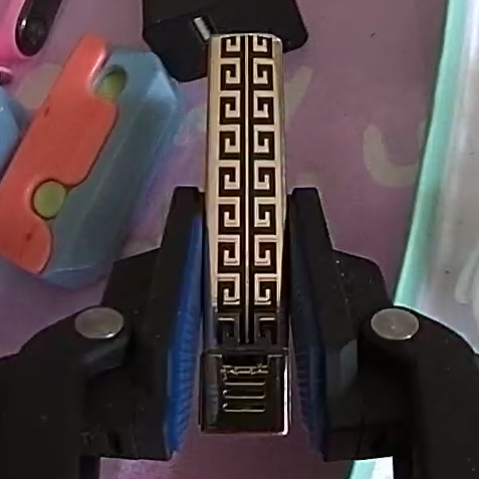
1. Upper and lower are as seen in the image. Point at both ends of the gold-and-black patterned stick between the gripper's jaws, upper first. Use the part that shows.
<243, 33> and <245, 432>
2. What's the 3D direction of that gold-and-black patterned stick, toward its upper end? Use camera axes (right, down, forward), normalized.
x=0.00, y=-1.00, z=0.09
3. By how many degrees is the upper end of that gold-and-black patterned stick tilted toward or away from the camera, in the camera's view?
Away by 6 degrees
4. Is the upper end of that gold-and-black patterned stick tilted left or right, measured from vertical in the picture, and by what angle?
0 degrees
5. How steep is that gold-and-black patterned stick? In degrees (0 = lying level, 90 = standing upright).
10 degrees
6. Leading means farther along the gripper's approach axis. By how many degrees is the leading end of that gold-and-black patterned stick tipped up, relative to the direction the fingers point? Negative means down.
52
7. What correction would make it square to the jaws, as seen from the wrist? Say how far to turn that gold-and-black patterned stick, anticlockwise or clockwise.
0 degrees
